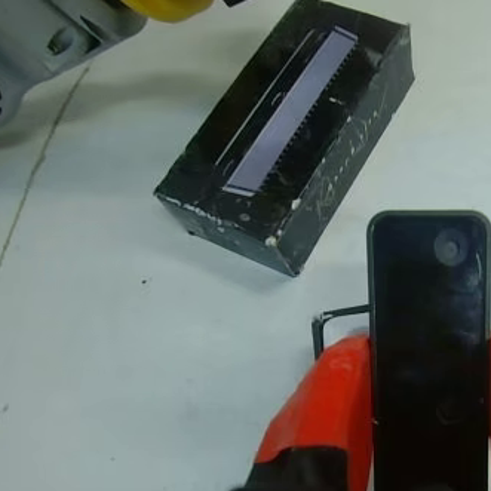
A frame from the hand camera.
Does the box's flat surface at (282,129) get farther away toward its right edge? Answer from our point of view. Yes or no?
no
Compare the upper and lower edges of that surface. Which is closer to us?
the lower edge
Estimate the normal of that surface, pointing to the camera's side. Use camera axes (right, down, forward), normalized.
(-0.38, -0.52, -0.76)
